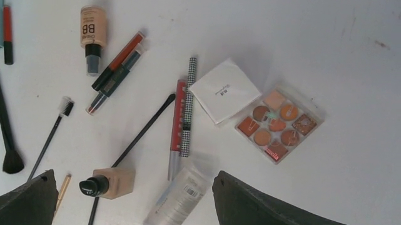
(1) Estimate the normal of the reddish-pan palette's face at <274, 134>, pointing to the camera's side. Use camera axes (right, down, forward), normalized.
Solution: (-0.12, -0.21, -0.97)
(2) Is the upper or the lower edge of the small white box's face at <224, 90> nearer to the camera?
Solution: lower
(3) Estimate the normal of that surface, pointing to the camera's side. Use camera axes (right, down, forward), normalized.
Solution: (-0.12, -0.17, -0.98)
